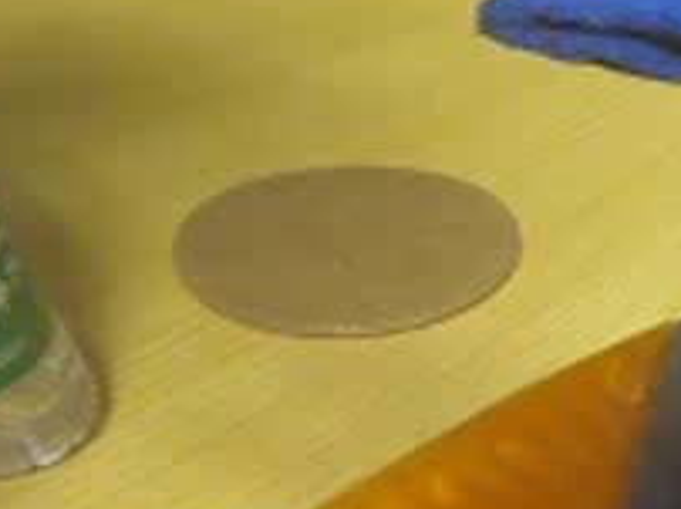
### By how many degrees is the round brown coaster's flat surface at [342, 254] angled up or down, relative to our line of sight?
Up by 54°.

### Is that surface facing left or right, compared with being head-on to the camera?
Left.

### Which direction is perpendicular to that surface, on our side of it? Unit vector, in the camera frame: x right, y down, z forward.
x=-0.16, y=-0.80, z=-0.58

